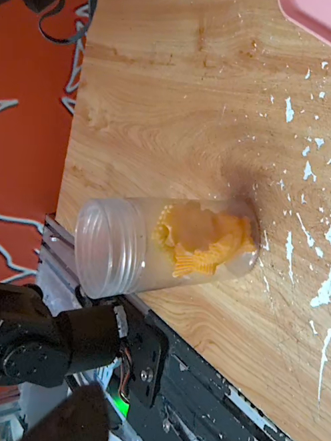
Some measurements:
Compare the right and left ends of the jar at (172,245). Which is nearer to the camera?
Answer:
left
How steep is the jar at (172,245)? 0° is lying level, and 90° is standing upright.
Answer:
88 degrees
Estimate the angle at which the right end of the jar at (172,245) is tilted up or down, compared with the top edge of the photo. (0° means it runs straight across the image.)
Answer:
4 degrees up
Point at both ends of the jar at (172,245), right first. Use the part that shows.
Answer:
(258,239) and (74,251)
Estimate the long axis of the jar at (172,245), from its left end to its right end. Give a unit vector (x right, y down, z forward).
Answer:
[0.86, 0.00, 0.51]
